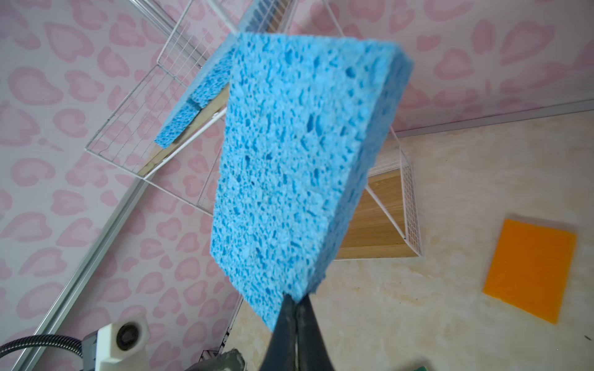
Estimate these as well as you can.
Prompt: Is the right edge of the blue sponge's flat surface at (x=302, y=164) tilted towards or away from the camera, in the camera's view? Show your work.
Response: Normal (right, down, forward): (-0.66, 0.11, -0.74)
Result: Towards the camera

